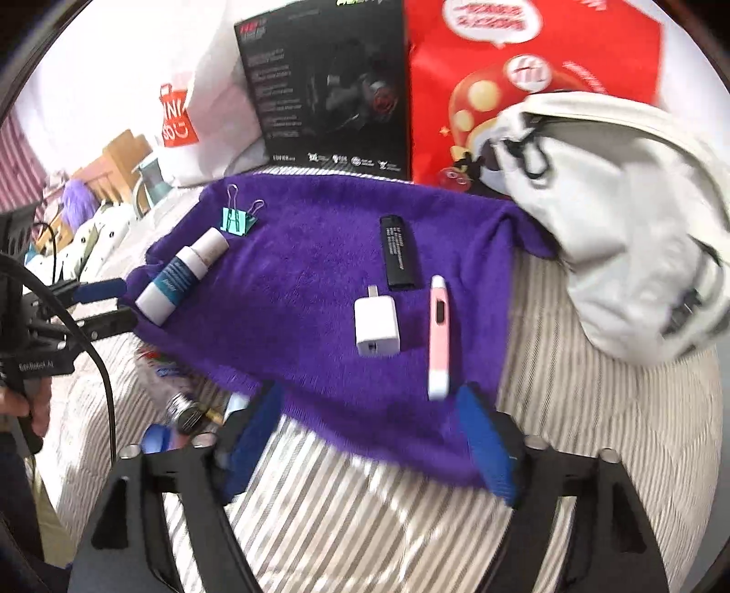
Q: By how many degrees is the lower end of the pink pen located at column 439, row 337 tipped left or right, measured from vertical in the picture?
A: 1 degree left
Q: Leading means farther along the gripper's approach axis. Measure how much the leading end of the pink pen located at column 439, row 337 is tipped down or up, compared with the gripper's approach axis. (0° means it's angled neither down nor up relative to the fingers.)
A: 43 degrees up
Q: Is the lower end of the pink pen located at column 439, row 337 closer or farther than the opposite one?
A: Closer
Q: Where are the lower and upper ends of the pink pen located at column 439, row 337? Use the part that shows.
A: column 437, row 399 and column 439, row 275
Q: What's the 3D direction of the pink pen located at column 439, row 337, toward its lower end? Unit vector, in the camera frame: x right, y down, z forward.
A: x=-0.15, y=0.81, z=-0.57
